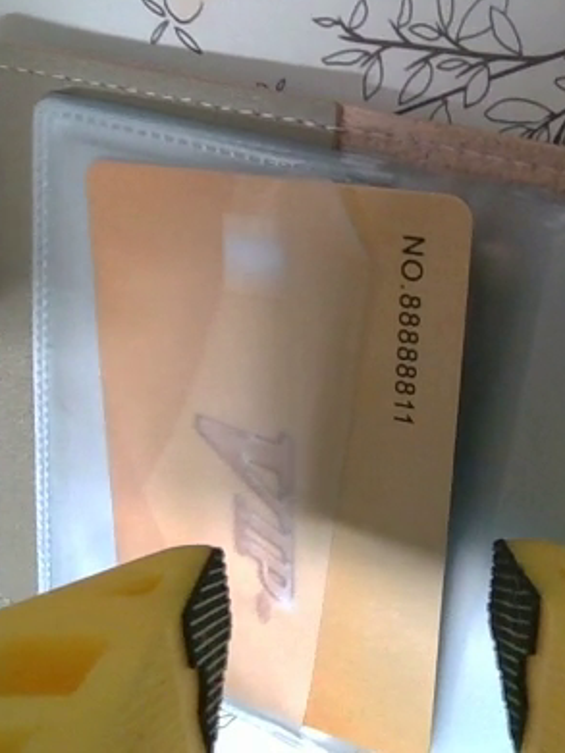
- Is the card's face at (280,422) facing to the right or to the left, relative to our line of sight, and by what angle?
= 32 deg left.
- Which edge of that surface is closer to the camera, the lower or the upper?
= Upper.
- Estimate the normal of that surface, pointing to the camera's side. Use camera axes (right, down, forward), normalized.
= [-0.47, 0.39, -0.79]
